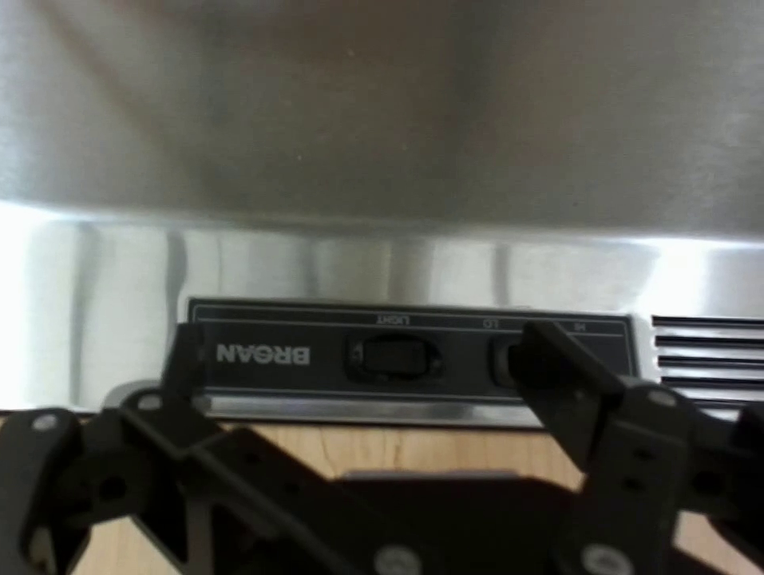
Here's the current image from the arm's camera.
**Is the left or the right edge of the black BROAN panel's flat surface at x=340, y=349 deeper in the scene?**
The right edge

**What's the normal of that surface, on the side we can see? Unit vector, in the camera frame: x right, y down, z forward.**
[0.25, -0.22, -0.94]

